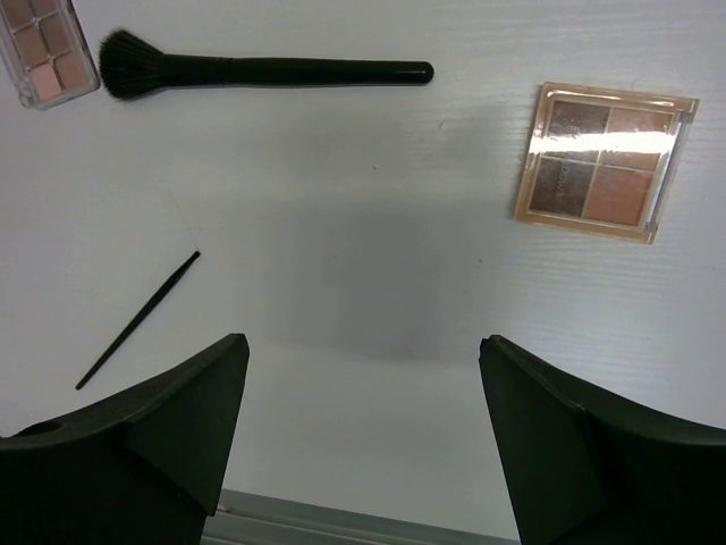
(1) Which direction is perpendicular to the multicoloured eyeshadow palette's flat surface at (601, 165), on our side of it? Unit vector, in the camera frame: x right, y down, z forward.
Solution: x=-0.25, y=0.24, z=-0.94
